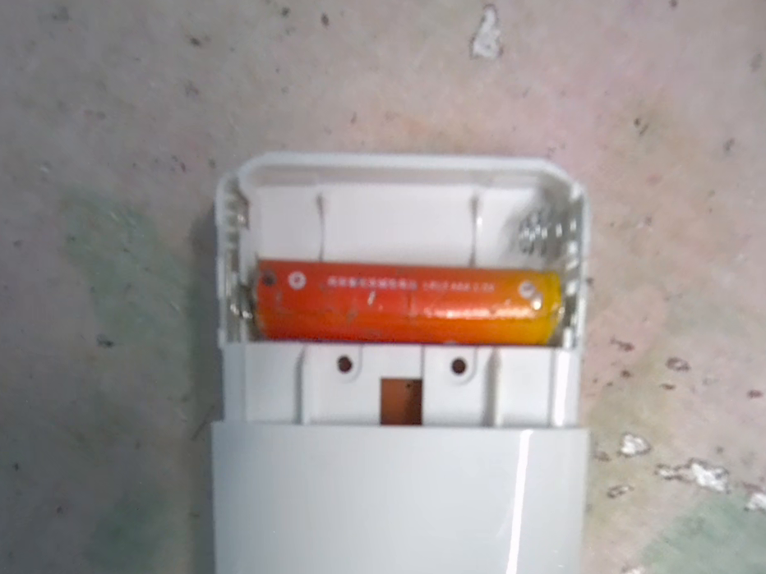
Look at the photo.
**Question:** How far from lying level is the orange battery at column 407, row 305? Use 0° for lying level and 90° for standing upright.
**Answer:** 3°.

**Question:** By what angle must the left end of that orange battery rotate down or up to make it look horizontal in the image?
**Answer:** Turn it down by 2°.

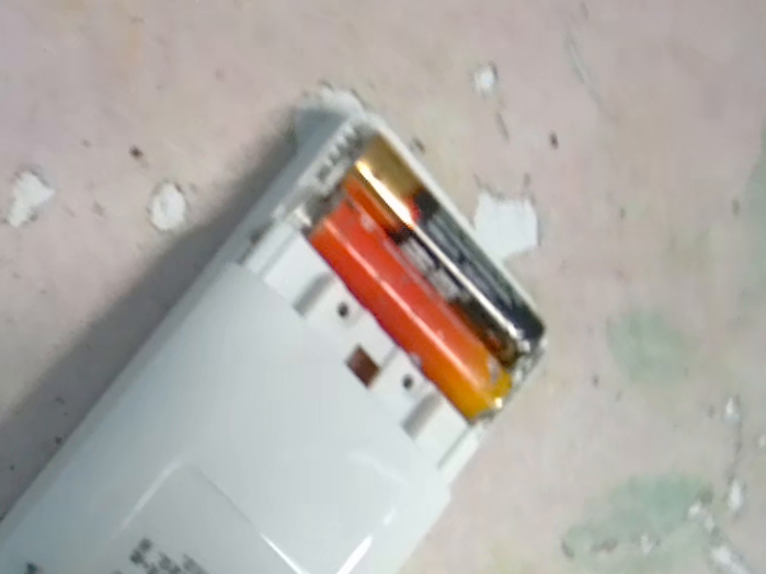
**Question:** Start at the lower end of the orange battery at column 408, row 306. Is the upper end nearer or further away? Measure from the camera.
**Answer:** Nearer.

